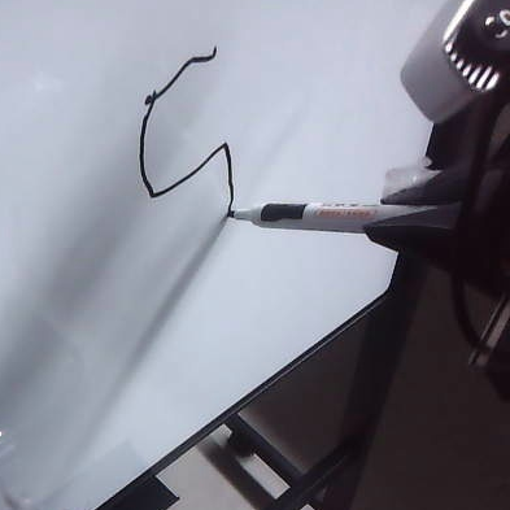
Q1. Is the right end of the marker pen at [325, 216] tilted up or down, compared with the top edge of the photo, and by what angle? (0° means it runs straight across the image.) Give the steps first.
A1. Ends: right [431, 214]; left [231, 217]
Result: 1° up

